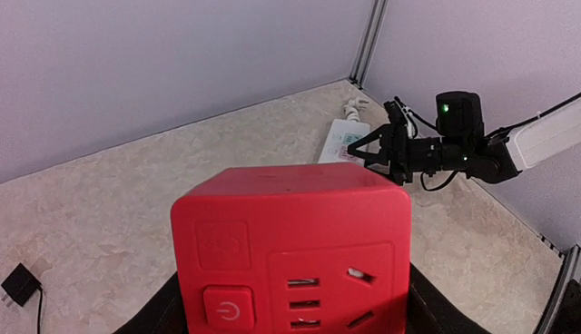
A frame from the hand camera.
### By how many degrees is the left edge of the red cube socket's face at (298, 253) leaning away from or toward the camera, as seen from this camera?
toward the camera by 3 degrees

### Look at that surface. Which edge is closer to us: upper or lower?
the upper edge

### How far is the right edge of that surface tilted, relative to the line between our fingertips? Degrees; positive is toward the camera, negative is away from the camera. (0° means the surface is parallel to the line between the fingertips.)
-2

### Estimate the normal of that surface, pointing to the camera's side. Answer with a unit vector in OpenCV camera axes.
x=0.03, y=0.07, z=-1.00

